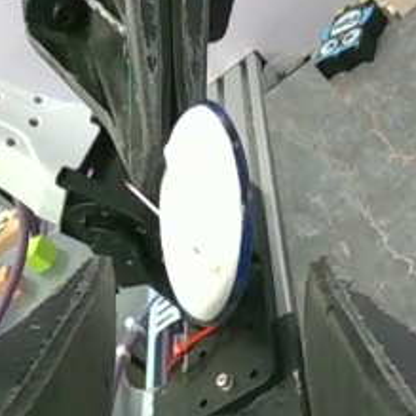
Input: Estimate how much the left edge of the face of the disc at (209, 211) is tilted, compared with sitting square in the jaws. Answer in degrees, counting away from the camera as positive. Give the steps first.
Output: Normal (right, down, forward): [-0.88, -0.06, -0.47]
Line between the fingertips: [1.00, 0.00, -0.01]
Result: 61
